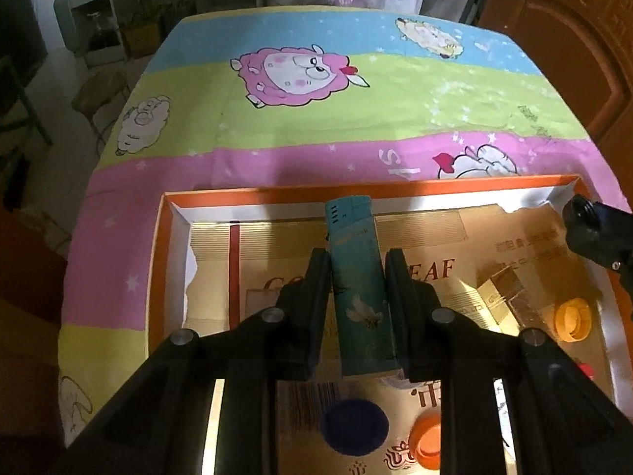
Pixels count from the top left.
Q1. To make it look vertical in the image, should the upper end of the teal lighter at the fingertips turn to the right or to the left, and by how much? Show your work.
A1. Ends: upper 350,196; lower 371,376
Result: turn it 7° right

